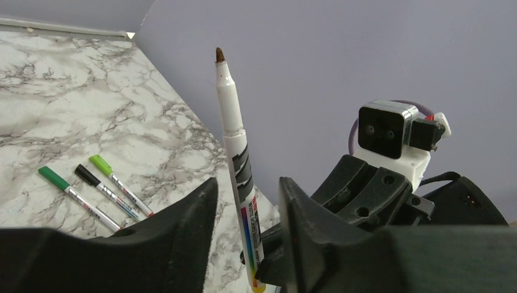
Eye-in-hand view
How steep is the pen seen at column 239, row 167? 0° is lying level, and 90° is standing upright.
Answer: 37 deg
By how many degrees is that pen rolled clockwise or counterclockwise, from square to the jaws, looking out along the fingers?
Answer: counterclockwise by 8 deg
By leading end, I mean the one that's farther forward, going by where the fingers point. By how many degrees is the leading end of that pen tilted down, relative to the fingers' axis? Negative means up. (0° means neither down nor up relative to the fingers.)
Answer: -64
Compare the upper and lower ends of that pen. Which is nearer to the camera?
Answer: upper
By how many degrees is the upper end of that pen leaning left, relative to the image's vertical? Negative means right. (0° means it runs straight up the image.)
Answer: 10
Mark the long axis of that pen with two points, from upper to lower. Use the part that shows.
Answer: column 218, row 47 and column 262, row 292
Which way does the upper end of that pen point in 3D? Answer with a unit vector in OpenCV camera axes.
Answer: [-0.13, -0.91, -0.40]
